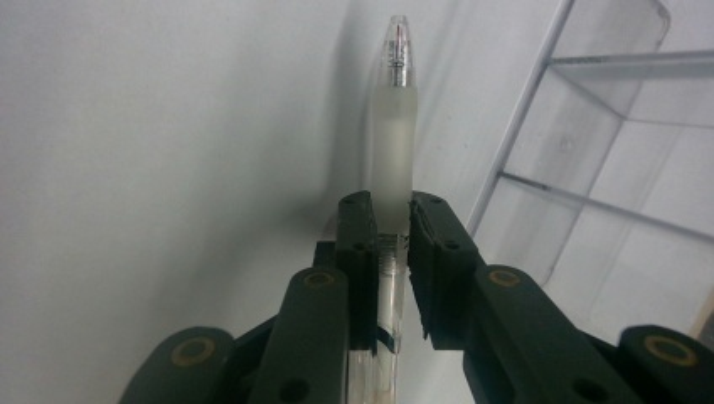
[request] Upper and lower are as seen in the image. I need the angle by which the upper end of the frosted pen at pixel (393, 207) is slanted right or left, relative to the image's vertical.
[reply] Right by 1 degree.
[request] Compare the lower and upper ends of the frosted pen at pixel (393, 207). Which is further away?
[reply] Lower.
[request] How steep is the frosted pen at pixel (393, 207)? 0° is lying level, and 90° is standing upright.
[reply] 5 degrees.
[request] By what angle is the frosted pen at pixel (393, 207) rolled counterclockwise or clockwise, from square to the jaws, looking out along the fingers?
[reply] 0 degrees.
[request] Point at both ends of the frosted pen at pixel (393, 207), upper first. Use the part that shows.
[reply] (397, 16) and (388, 402)
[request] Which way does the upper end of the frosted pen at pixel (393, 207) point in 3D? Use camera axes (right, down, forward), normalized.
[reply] (0.00, -0.97, -0.23)
